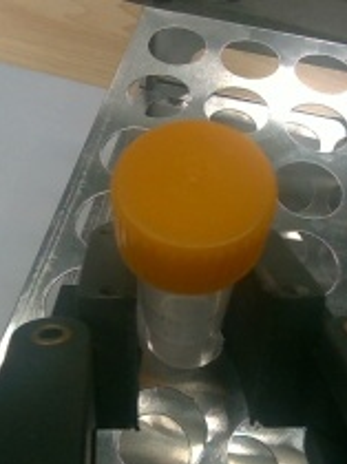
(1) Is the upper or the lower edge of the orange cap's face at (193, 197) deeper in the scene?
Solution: Upper.
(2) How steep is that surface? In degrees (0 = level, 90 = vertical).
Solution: 3°.
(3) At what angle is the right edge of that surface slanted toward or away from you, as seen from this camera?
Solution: Away by 5°.
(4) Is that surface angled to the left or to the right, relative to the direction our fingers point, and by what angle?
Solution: Left by 1°.
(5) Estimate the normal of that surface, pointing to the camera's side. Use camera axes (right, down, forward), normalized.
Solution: [0.04, -0.51, -0.86]
